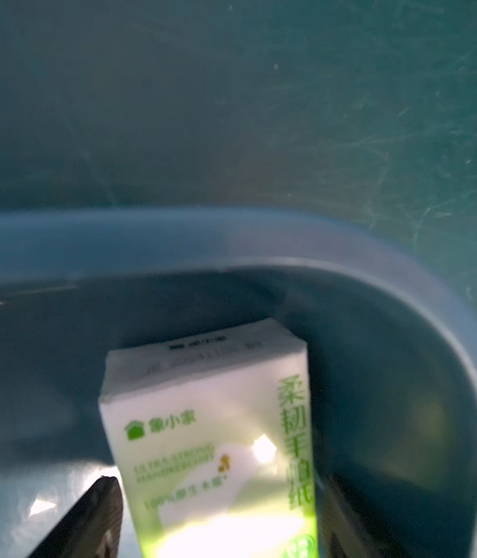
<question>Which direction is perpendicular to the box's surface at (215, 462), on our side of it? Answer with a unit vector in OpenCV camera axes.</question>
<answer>[0.28, 0.14, -0.95]</answer>
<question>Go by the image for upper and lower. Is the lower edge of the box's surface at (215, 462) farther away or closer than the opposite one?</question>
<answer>Farther away</answer>
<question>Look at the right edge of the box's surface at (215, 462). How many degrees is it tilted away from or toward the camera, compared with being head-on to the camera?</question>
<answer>Away by 16°</answer>
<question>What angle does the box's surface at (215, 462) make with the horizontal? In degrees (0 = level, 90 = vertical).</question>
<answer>3°</answer>
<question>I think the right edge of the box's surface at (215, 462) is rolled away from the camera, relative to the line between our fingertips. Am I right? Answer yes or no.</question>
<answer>Yes</answer>
